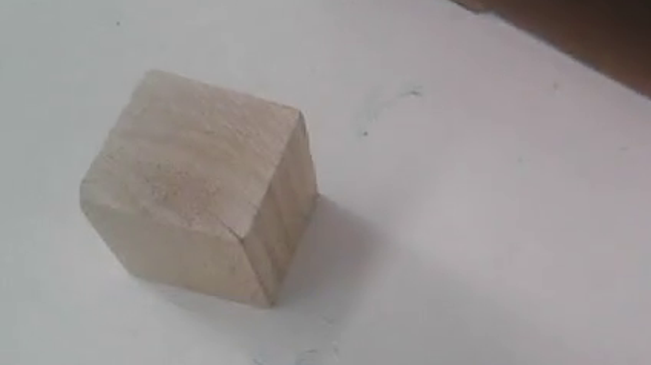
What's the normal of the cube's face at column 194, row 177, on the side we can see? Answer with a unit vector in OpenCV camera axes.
(-0.09, -0.57, -0.81)
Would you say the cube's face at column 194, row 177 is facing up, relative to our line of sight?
Yep
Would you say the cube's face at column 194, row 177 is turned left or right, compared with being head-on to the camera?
Left
